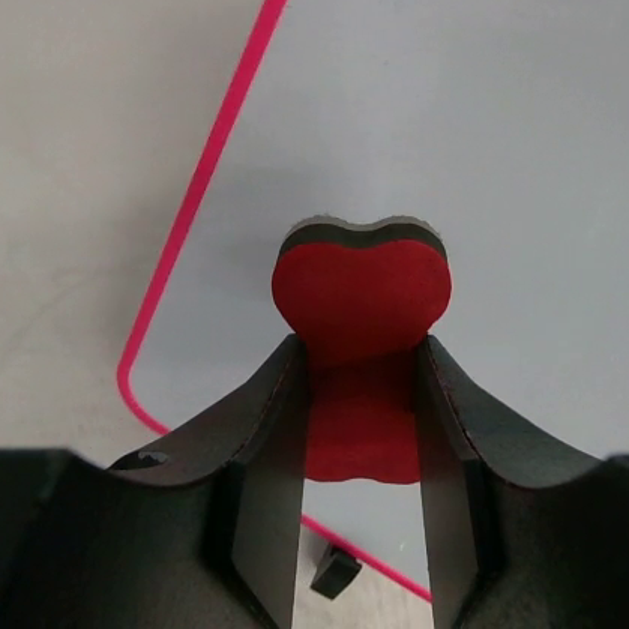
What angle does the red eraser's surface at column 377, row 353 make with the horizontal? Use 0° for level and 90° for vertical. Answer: 32°
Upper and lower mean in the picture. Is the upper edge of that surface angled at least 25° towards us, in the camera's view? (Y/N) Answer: Y
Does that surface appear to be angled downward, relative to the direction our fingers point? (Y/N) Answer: N
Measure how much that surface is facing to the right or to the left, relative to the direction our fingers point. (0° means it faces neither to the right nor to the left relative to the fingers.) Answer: 0°
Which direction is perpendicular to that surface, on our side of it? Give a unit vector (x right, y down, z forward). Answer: x=-0.09, y=0.49, z=-0.87
